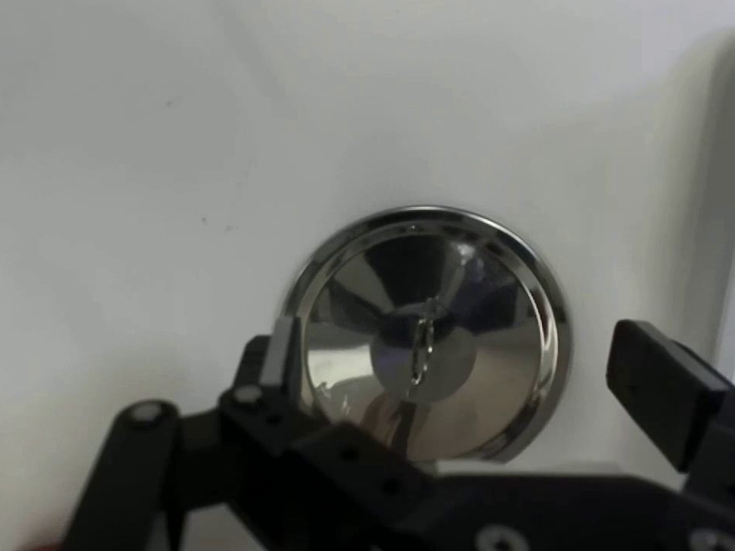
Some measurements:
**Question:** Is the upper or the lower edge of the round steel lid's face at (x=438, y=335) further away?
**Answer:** Lower

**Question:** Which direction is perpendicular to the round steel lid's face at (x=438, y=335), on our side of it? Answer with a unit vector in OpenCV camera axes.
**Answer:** [-0.01, 0.15, -0.99]

